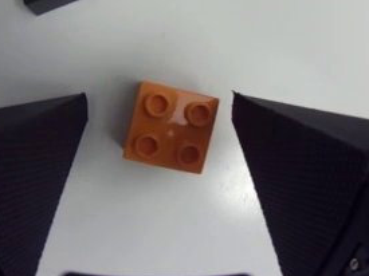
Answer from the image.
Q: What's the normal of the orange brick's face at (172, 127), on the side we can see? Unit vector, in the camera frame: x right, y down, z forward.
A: x=0.15, y=0.13, z=-0.98
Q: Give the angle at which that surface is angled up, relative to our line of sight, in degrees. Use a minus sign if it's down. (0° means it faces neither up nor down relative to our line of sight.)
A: -6
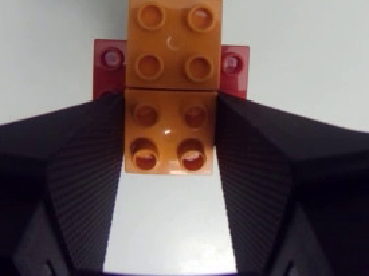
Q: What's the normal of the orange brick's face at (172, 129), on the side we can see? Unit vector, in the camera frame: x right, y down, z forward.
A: x=0.03, y=0.33, z=-0.94
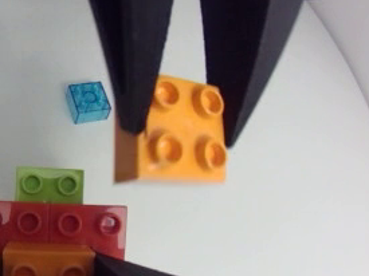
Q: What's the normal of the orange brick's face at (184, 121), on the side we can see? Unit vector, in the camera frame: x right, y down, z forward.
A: x=0.52, y=-0.24, z=-0.82
